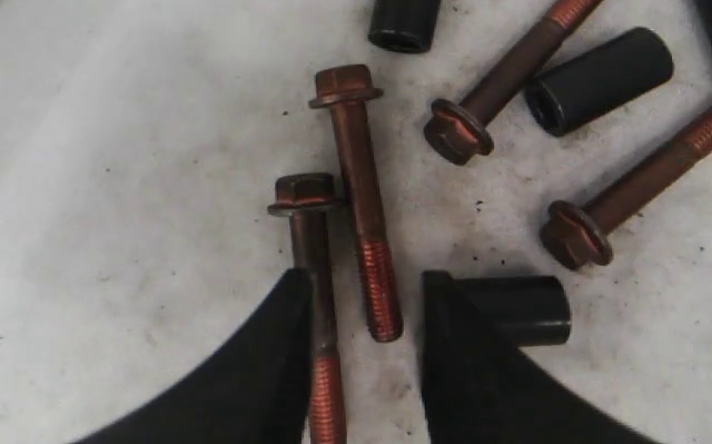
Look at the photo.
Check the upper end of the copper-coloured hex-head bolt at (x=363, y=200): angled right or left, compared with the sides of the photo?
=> left
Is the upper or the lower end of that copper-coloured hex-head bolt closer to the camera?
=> upper
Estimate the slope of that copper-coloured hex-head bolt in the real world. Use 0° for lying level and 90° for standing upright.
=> 6°
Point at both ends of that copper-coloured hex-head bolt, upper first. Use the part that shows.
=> (x=340, y=67) and (x=389, y=341)
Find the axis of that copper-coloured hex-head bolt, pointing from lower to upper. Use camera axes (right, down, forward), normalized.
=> (-0.18, -0.97, -0.18)
